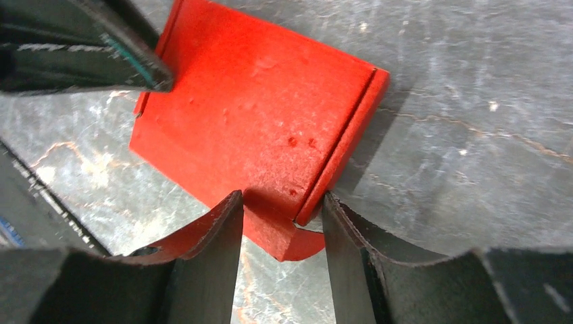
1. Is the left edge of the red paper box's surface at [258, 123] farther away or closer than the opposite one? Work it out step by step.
Normal (right, down, forward): (-0.39, 0.02, -0.92)
Result: Farther away.
